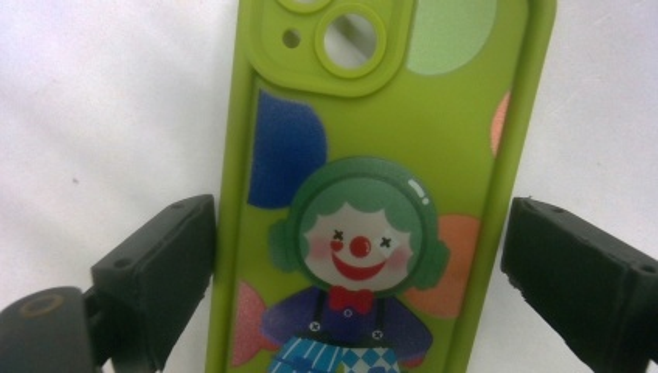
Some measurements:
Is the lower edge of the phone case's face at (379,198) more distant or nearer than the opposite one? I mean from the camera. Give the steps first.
Normal (right, down, forward): x=-0.02, y=0.19, z=-0.98
Result: more distant

